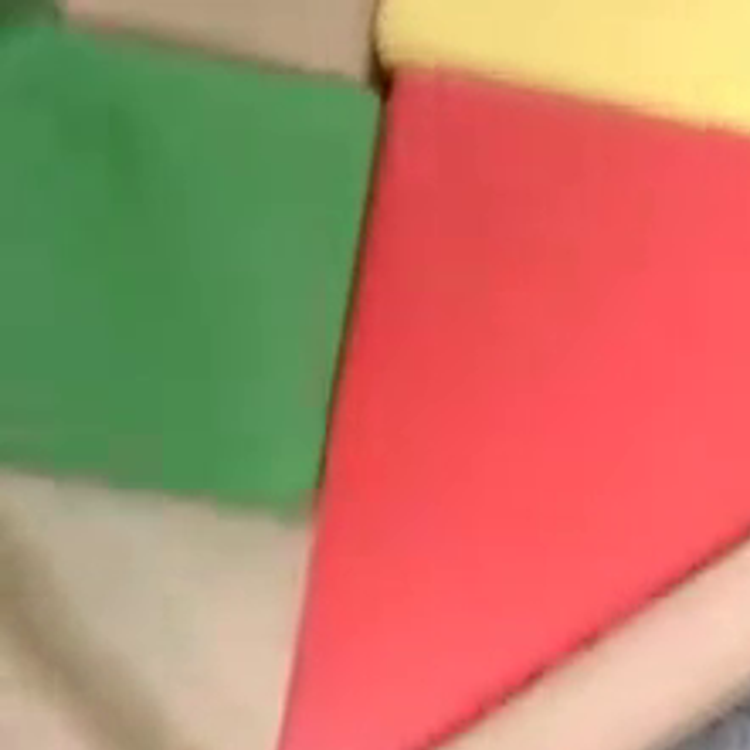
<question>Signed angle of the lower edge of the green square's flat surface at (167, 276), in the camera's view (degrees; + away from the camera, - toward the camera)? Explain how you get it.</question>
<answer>Normal (right, down, forward): (-0.25, -0.25, -0.93)
Result: -18</answer>
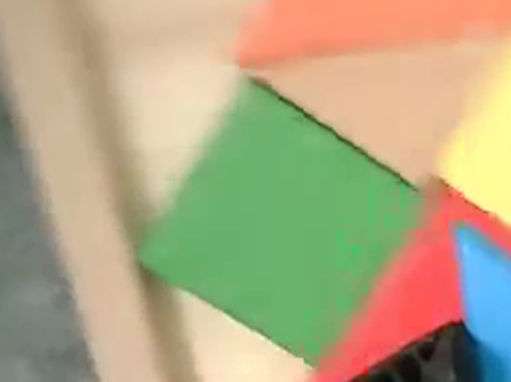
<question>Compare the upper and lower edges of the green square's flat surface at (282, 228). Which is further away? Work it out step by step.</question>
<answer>Normal (right, down, forward): (-0.18, 0.13, -0.97)
Result: the lower edge</answer>
